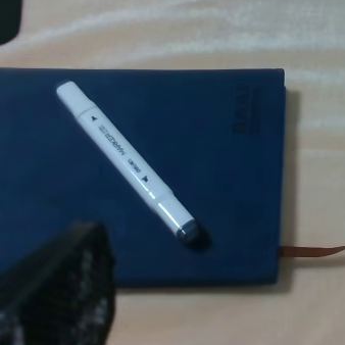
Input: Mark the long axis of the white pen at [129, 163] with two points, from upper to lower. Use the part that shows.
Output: [62, 84] and [193, 239]
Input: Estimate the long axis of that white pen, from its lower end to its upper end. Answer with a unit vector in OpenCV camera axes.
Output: [-0.56, -0.65, 0.52]
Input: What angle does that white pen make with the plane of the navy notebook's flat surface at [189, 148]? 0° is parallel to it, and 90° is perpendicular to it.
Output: 0 degrees
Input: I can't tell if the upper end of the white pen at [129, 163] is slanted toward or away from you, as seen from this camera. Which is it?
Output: away
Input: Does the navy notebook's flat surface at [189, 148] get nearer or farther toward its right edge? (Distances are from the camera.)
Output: nearer
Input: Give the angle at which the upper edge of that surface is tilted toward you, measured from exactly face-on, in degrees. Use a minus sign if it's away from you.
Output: -32
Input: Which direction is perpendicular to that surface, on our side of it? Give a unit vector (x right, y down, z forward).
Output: [-0.20, -0.50, -0.84]
